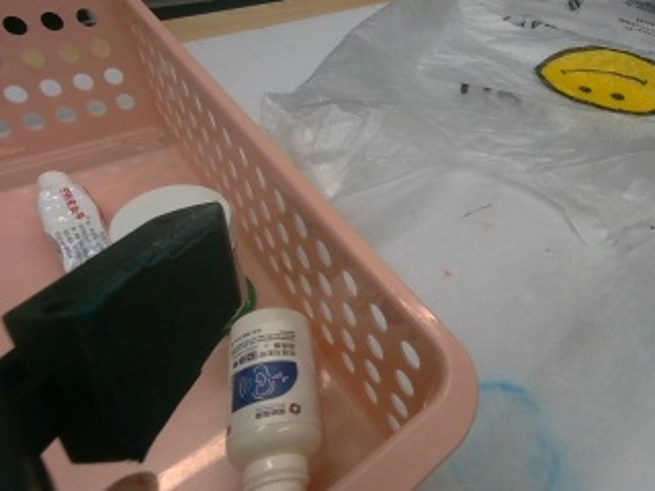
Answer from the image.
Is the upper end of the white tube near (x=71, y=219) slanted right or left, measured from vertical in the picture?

left

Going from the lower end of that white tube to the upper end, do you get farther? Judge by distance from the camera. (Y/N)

Y

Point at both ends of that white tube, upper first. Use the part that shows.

(x=50, y=172) and (x=91, y=264)

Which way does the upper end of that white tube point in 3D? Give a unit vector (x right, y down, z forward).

[-0.51, -0.64, 0.57]

